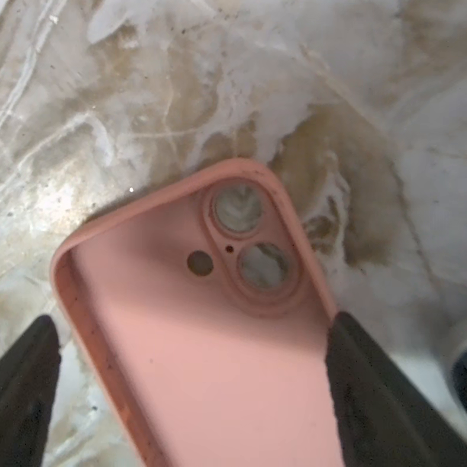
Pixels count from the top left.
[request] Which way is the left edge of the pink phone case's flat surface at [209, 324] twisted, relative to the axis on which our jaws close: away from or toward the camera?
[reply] away
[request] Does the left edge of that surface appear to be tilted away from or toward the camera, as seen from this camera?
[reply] away
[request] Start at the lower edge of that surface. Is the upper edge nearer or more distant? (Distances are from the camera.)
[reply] nearer
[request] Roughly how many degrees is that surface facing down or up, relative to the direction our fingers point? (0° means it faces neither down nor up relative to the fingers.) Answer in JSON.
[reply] {"direction": "up", "degrees": 18}
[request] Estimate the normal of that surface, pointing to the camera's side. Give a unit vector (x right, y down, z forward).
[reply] x=-0.09, y=0.42, z=-0.90
